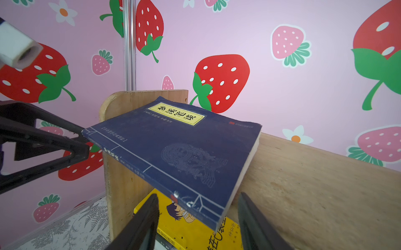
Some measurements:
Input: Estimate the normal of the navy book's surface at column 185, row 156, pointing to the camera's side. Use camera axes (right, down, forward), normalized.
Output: [-0.01, -0.88, -0.47]
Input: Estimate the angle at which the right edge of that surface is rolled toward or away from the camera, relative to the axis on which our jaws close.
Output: 1° toward the camera
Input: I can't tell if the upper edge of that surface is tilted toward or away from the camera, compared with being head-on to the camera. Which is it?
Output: away from the camera
